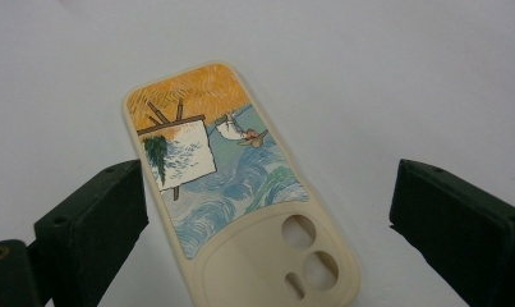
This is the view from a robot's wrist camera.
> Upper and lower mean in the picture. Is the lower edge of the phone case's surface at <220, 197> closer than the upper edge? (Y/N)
Y
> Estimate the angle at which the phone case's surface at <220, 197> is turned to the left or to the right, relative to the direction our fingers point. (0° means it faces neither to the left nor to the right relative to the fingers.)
2° right.
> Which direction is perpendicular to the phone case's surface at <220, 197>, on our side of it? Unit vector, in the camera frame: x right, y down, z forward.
(0.08, -0.44, -0.90)
